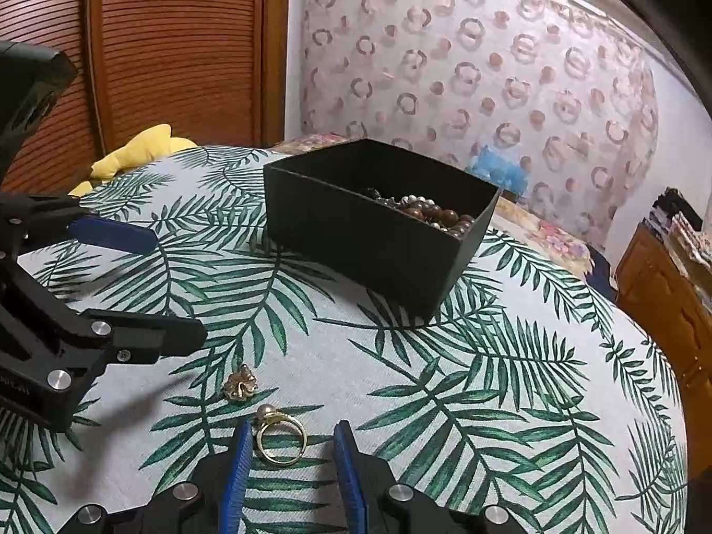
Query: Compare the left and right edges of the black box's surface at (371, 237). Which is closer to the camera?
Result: right
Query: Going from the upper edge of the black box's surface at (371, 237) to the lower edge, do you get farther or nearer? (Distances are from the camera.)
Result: farther
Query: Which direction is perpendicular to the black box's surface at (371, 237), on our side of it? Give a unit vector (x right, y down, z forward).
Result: [-0.54, 0.45, -0.71]
